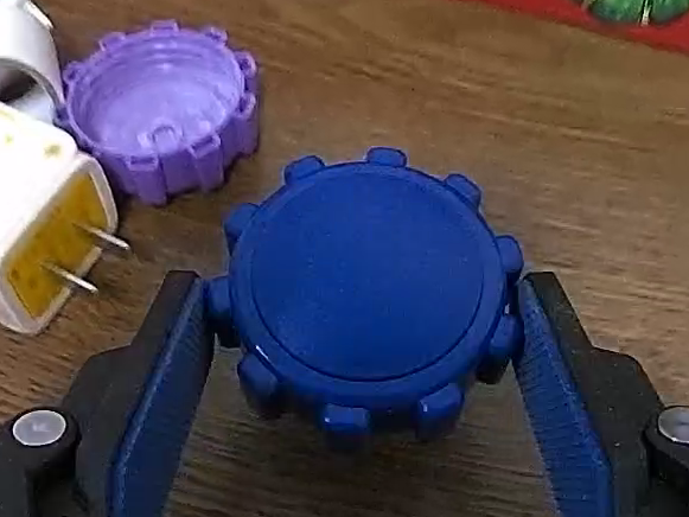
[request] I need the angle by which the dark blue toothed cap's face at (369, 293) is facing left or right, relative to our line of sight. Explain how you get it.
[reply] Normal (right, down, forward): x=0.00, y=-0.46, z=-0.89
Result: Right by 2 deg
